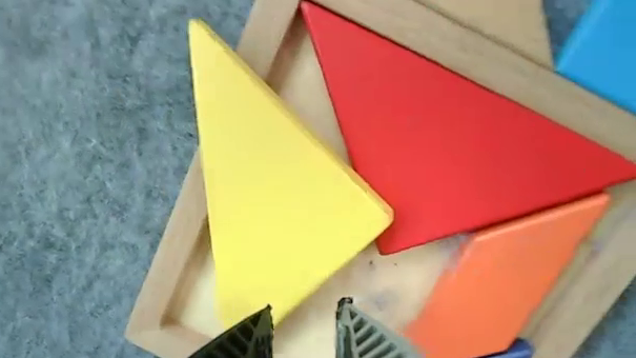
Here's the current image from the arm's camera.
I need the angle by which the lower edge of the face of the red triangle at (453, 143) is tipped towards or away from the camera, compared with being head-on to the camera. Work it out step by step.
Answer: Normal (right, down, forward): [-0.10, 0.13, -0.99]
Result: Away by 4°.
